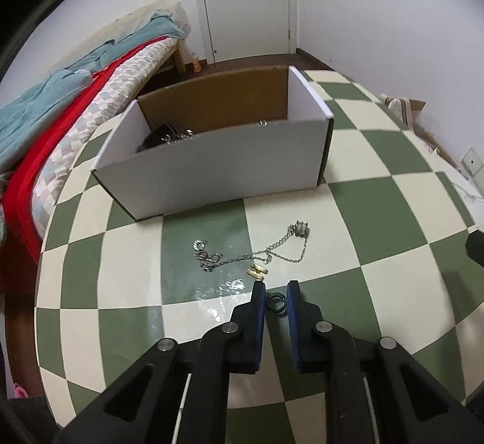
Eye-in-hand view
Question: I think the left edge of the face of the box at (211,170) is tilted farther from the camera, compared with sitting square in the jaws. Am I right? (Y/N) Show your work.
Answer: Normal (right, down, forward): x=0.10, y=0.85, z=-0.52
Line between the fingertips: x=0.99, y=0.00, z=-0.14
Result: N

